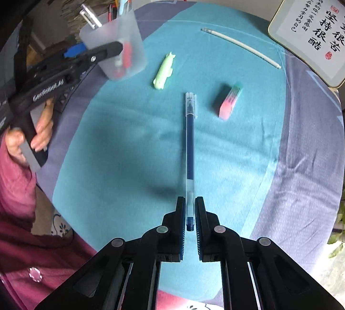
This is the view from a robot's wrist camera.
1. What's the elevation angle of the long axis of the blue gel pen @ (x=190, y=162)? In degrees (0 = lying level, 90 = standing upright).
1°
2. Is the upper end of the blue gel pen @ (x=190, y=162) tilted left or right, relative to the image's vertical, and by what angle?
0°
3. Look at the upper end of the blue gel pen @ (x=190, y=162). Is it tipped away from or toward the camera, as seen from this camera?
Away from the camera
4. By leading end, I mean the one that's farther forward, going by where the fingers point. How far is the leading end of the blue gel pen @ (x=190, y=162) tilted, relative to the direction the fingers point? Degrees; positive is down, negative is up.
-65
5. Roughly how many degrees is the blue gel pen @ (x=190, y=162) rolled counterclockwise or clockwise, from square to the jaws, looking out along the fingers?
0°
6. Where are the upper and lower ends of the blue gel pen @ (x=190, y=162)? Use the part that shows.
(x=190, y=92) and (x=189, y=231)
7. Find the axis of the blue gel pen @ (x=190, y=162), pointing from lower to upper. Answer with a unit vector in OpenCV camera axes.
[0.03, -0.97, 0.22]
